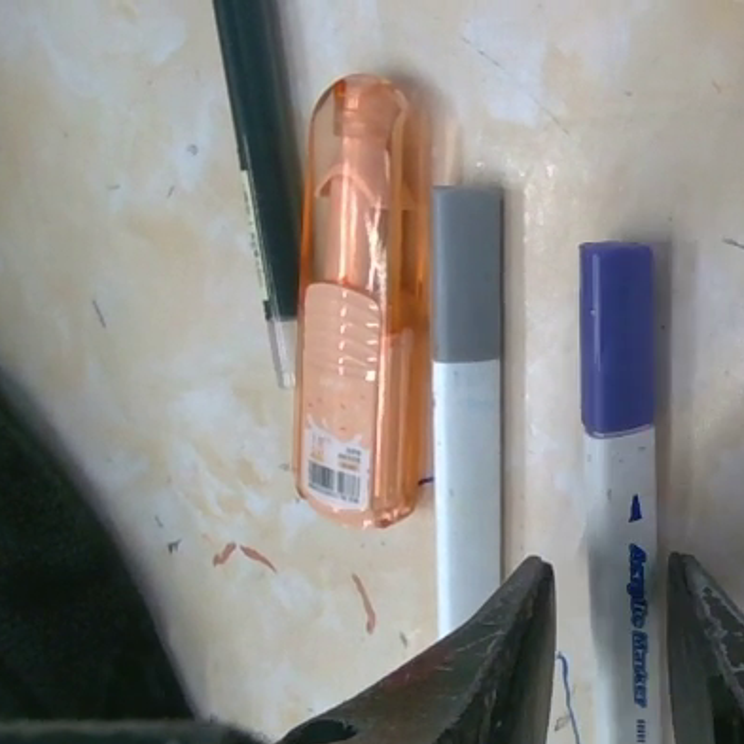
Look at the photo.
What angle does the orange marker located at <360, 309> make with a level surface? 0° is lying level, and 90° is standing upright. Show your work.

Ends: upper <369, 77>; lower <353, 525>
Axis, lower to upper (right, down, forward): x=0.05, y=-0.98, z=-0.21
Up: x=-0.66, y=0.18, z=-0.73
Result: 3°

